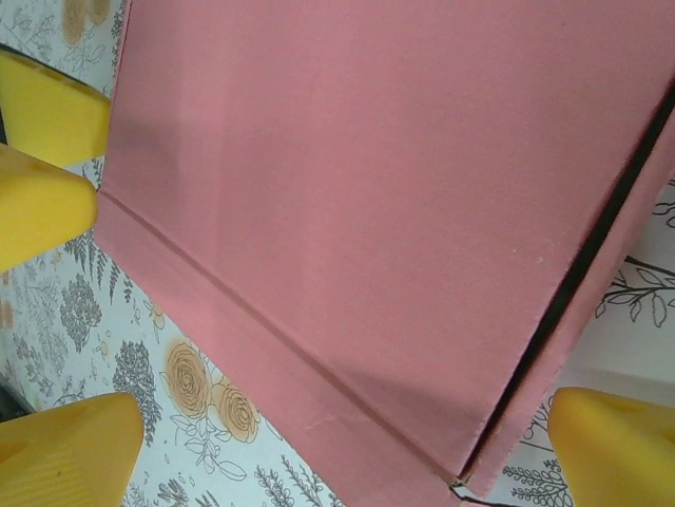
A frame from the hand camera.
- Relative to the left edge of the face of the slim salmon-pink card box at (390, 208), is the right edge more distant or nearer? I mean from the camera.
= Nearer
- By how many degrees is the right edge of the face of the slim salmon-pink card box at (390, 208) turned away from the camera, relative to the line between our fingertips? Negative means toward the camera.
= -36
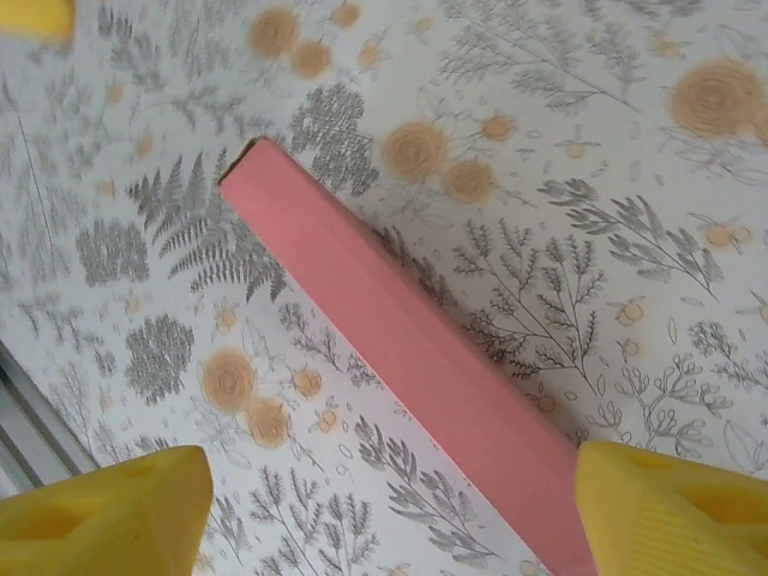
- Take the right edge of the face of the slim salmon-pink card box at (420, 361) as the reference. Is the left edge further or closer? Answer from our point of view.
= Further
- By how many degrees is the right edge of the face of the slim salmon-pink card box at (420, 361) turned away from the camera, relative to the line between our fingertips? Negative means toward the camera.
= -13
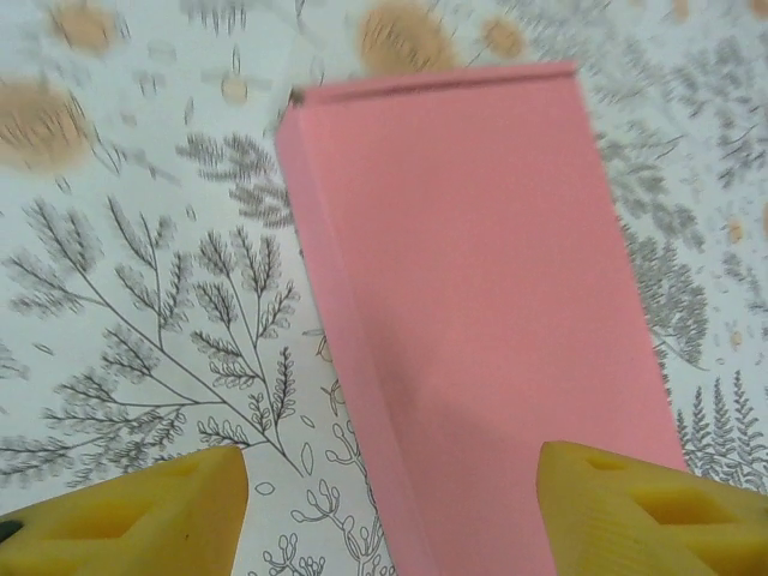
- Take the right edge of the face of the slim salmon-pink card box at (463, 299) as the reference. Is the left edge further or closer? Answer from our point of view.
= Closer
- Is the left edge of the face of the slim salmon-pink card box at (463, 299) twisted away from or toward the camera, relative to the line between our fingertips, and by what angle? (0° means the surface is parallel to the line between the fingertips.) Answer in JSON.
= {"direction": "toward", "degrees": 25}
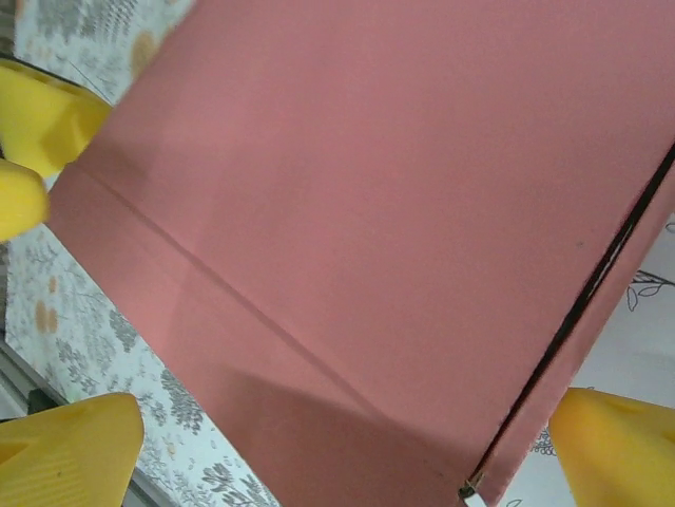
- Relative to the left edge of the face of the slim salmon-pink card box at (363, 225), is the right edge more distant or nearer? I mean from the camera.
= Nearer
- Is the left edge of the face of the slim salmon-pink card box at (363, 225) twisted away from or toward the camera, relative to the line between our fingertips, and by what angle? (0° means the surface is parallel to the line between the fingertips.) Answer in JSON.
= {"direction": "away", "degrees": 25}
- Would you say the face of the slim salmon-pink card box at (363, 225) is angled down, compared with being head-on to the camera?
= No
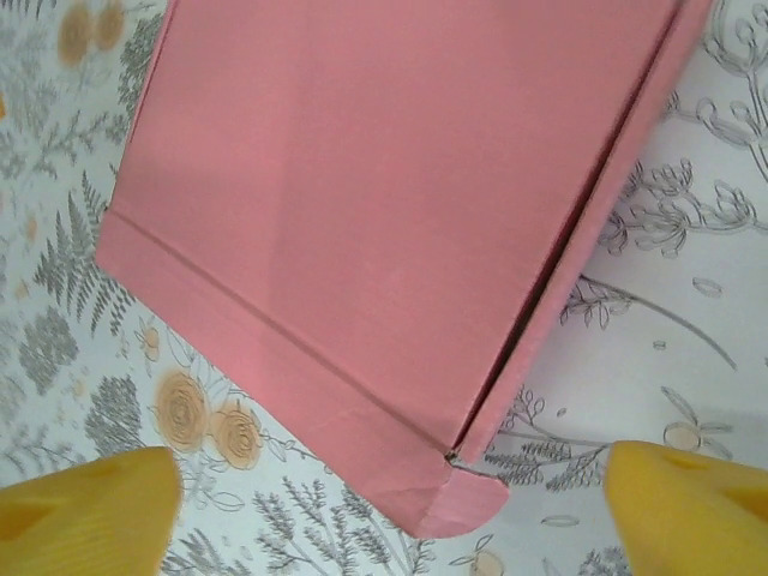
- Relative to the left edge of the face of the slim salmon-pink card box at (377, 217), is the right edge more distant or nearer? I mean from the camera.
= Nearer
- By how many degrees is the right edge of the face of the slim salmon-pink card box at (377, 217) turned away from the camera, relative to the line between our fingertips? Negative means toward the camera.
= -30
